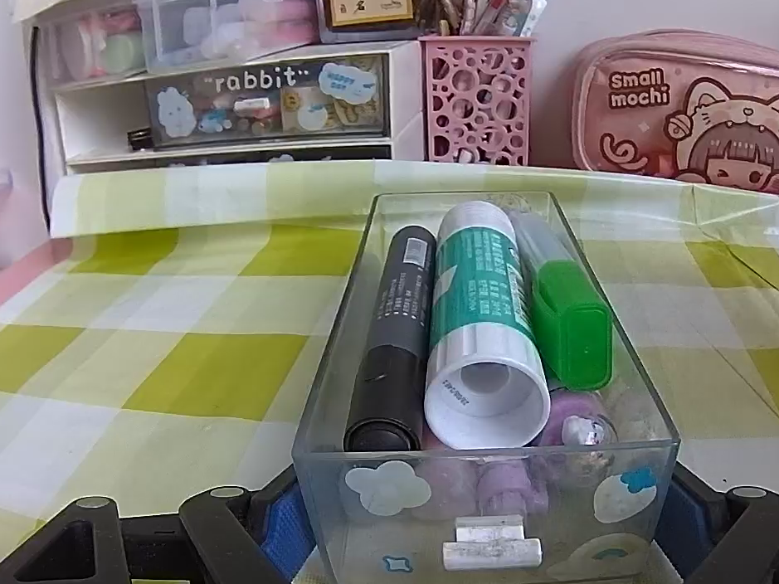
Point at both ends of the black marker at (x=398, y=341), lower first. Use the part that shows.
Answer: (x=379, y=456) and (x=418, y=226)
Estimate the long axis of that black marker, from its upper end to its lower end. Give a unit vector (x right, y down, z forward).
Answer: [-0.11, 0.51, -0.85]
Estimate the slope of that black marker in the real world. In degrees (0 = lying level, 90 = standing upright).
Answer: 4 degrees.
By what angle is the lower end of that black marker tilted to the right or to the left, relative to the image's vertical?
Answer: 10 degrees to the left.
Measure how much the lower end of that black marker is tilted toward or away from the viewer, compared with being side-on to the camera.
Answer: 57 degrees toward the viewer.
